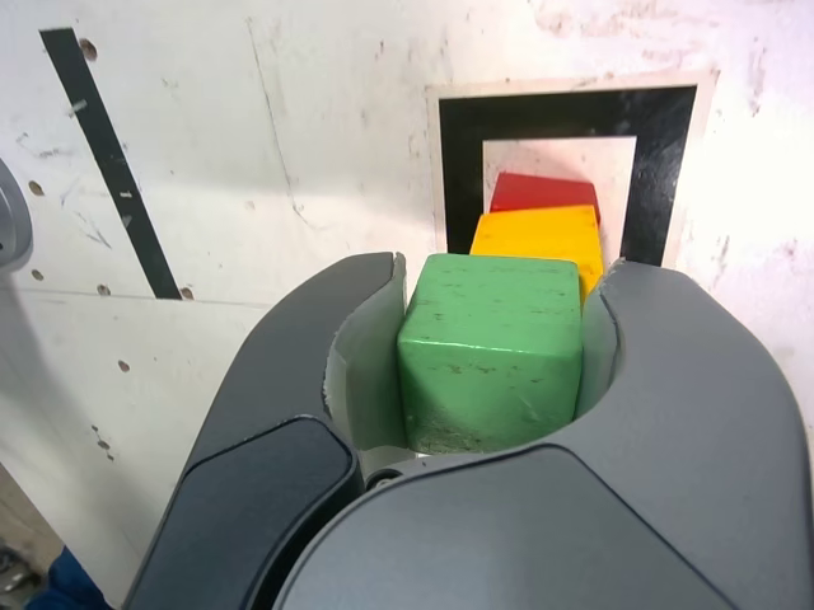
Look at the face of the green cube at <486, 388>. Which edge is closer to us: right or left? Right
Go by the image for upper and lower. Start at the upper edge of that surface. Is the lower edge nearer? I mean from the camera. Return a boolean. False
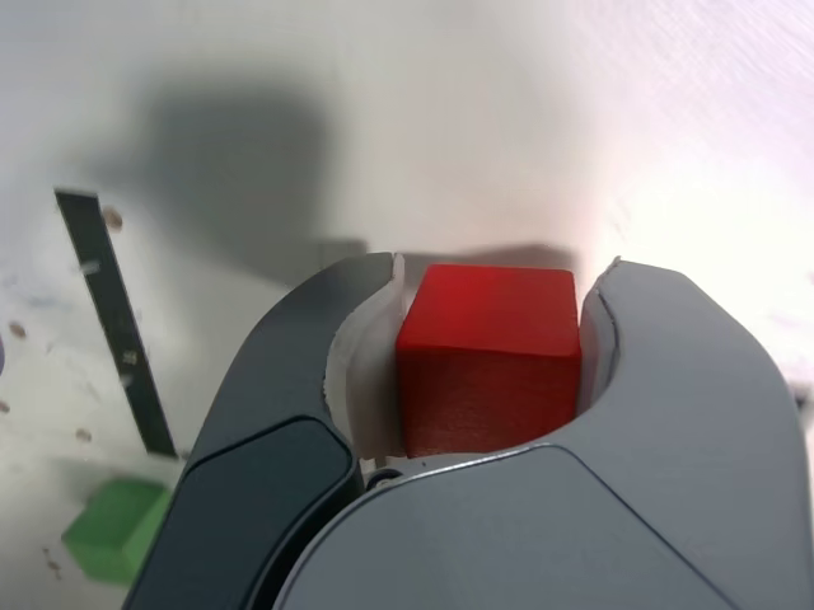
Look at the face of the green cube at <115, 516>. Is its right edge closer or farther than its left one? Closer
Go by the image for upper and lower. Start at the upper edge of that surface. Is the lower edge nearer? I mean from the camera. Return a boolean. True
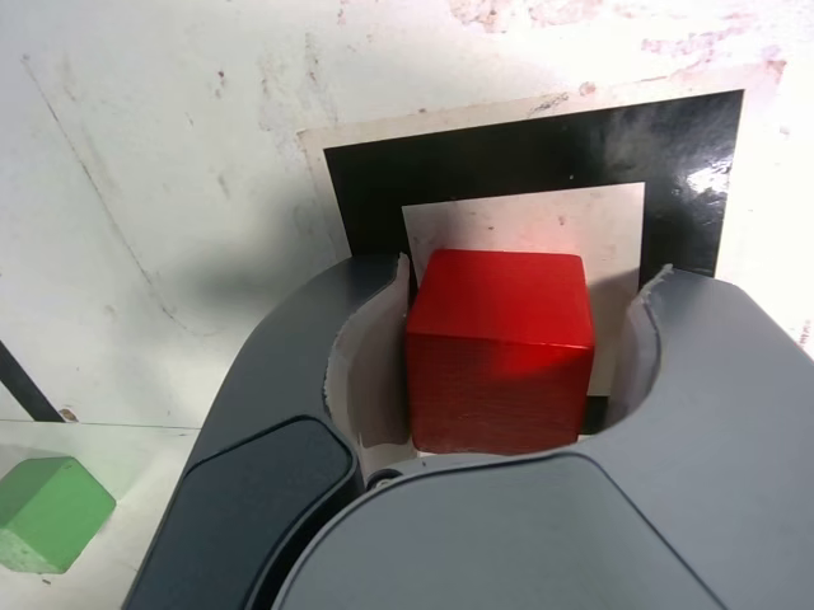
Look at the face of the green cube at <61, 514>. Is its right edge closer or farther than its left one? Farther
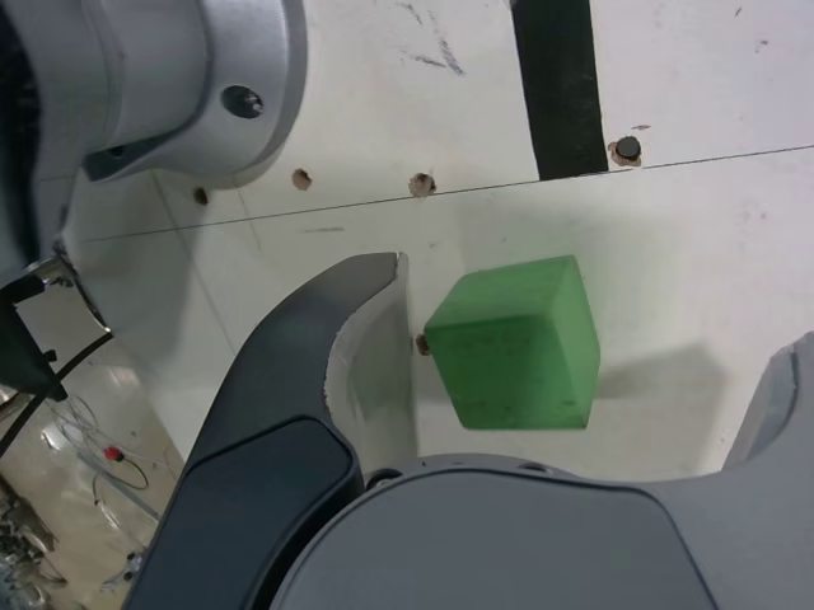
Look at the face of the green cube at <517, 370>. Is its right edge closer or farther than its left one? Closer
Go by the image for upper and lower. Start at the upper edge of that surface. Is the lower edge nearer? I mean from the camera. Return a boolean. False
